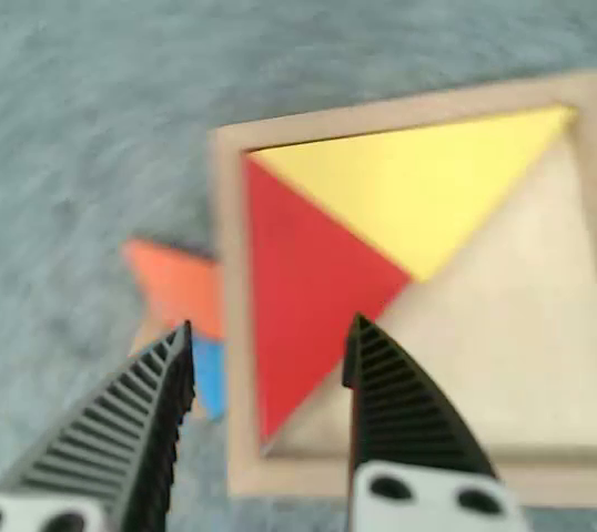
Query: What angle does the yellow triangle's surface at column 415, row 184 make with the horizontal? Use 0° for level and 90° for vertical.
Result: 1 degree
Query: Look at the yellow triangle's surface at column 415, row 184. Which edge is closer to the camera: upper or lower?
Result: lower
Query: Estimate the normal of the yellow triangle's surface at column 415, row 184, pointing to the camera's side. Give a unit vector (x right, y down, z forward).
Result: (-0.10, -0.14, -0.99)
